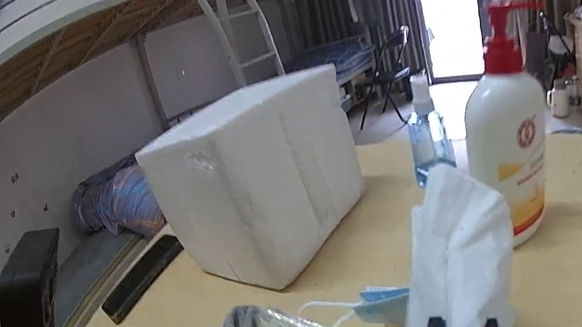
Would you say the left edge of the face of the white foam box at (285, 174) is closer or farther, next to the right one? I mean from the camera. Closer
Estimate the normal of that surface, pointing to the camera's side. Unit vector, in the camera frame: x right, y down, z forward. (0.72, -0.04, -0.69)
